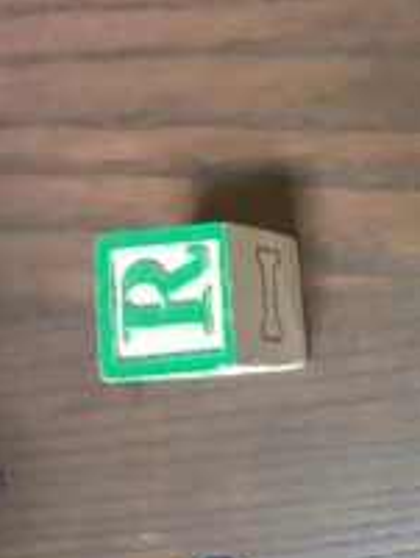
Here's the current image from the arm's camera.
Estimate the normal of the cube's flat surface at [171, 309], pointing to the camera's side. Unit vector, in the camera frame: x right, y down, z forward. [-0.49, -0.10, -0.86]
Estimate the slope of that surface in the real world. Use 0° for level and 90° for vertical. 1 degree
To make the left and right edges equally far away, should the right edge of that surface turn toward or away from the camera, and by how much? Turn it 32 degrees away from the camera
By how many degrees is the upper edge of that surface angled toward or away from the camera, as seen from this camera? 5 degrees away
